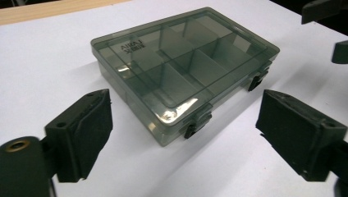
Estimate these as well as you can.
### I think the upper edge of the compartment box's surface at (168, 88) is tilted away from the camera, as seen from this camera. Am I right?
Yes

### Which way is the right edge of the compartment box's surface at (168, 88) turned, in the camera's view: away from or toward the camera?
Away

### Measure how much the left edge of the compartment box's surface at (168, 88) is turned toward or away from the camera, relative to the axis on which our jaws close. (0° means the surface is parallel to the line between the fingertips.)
7 degrees toward

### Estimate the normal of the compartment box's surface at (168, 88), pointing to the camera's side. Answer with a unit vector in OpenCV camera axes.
(0.13, -0.63, -0.76)

